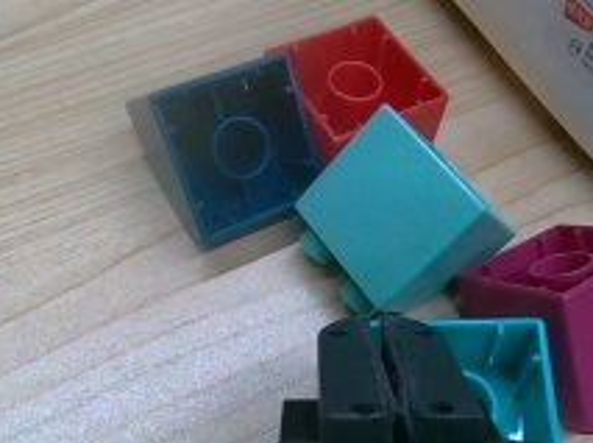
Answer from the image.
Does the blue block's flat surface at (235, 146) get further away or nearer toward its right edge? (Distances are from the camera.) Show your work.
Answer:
Normal (right, down, forward): x=0.38, y=0.19, z=-0.90
Result: further away
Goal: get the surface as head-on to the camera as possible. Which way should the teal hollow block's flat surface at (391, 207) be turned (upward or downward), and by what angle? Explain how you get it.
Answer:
Normal (right, down, forward): x=-0.51, y=-0.13, z=-0.85
Result: turn it downward by 10 deg
